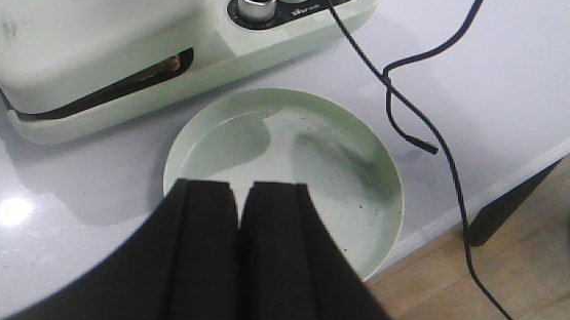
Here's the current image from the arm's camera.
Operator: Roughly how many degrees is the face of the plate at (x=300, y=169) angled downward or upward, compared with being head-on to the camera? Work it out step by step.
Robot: Normal (right, down, forward): [0.15, -0.52, -0.84]
Result: 31 degrees up.
